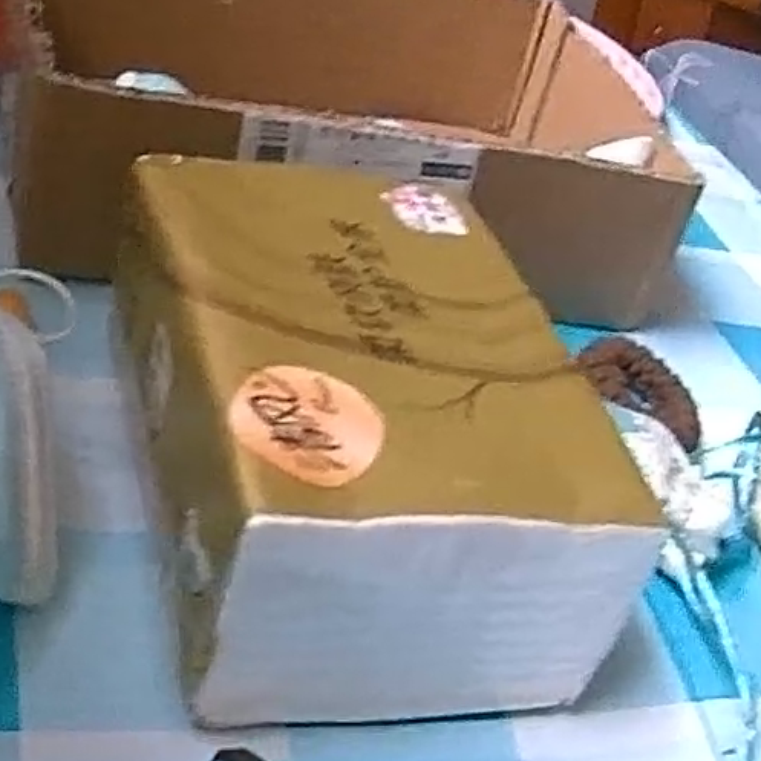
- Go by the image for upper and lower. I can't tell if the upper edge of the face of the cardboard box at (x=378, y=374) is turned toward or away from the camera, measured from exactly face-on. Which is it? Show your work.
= Normal (right, down, forward): (0.28, -0.77, -0.57)
Result: Away
